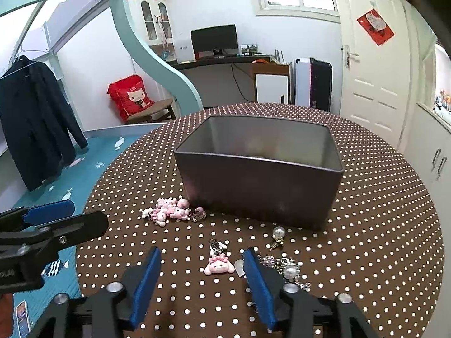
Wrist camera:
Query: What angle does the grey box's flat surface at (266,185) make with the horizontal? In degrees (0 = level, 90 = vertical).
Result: 90°
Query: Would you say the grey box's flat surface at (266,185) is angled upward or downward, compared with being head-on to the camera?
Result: down
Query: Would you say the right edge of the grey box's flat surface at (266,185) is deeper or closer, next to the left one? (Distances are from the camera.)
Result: closer
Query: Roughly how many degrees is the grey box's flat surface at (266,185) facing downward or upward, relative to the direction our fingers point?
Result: down by 34°
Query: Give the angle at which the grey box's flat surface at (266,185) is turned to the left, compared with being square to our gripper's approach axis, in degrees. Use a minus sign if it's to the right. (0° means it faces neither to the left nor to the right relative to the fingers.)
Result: 26
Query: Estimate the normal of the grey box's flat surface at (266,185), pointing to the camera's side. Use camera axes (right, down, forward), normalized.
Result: (-0.30, 0.57, -0.77)
